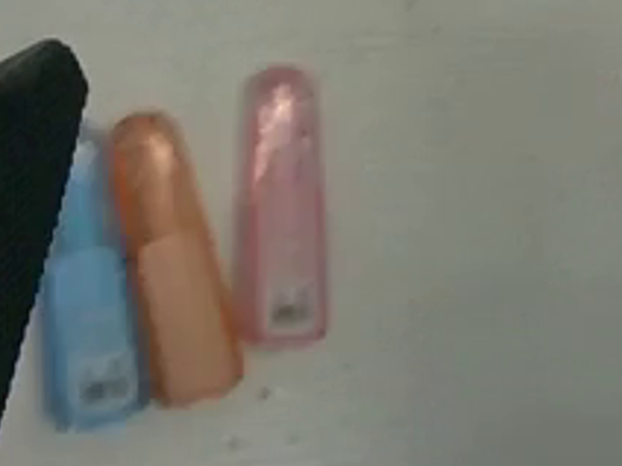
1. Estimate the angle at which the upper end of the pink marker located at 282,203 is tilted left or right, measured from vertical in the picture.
2 degrees left.
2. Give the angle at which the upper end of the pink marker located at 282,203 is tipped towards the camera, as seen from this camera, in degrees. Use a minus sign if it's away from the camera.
-6
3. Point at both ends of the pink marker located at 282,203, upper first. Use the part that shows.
278,68 and 286,345
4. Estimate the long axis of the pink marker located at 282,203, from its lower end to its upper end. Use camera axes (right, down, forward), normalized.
[-0.05, -1.00, 0.08]
